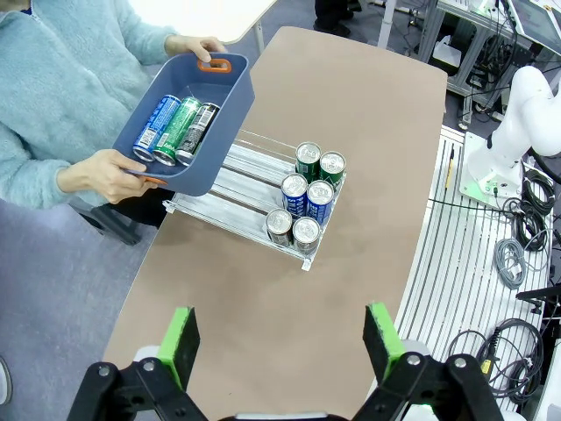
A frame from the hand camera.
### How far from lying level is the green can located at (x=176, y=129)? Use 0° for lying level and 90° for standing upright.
6 degrees

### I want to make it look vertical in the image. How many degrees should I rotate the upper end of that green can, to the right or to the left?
turn it 29 degrees to the left

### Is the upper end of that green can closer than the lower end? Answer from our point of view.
no

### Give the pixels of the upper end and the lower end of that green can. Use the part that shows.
(x=194, y=98) and (x=160, y=161)

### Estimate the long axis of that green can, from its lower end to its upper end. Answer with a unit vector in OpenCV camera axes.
x=0.37, y=-0.91, z=0.20

